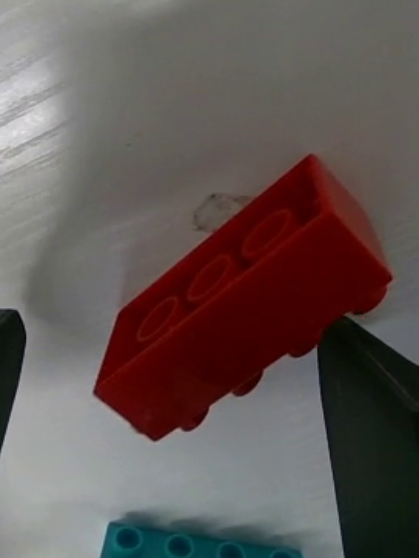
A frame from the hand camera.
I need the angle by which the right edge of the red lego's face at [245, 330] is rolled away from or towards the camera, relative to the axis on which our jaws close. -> Towards by 6 deg.
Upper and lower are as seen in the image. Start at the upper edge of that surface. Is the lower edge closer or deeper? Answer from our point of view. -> Deeper.
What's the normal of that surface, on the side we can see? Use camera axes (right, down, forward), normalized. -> (-0.08, 0.45, -0.89)
